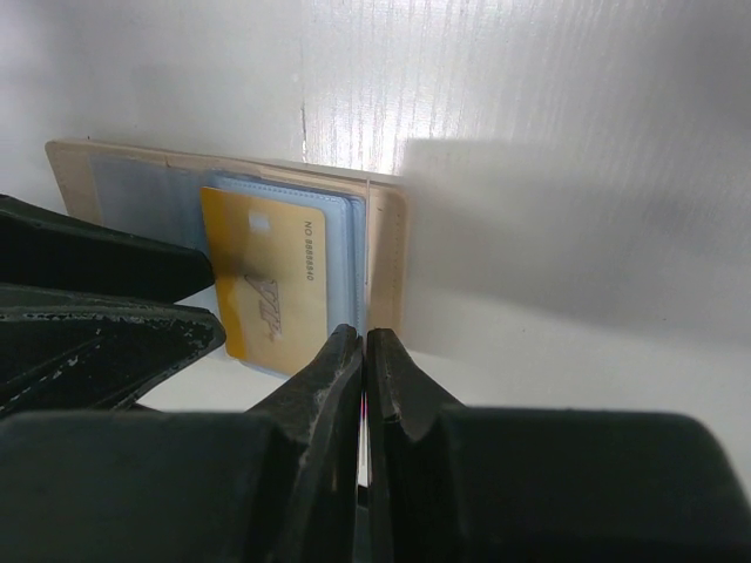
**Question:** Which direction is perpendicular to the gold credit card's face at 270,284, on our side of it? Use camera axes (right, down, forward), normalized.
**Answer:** [-0.34, 0.46, -0.82]

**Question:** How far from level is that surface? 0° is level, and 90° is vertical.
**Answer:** 1 deg.

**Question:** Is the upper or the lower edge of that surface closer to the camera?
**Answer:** Upper.

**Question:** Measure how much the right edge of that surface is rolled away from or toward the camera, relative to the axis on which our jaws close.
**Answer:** Toward by 20 deg.

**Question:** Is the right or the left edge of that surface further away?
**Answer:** Left.

